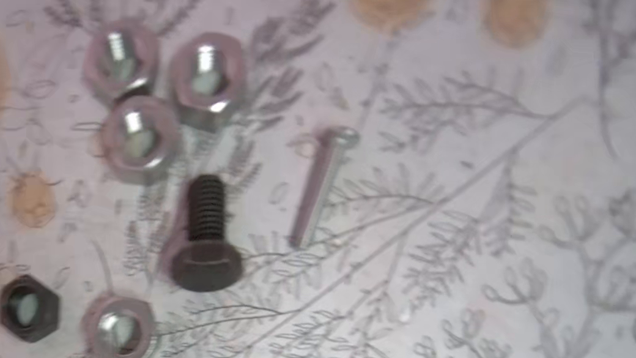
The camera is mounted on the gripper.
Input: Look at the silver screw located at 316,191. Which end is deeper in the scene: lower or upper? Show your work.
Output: Ends: upper 339,125; lower 296,249
Axis, lower to upper (right, down, forward): (0.26, -0.87, 0.42)
Result: The upper end.
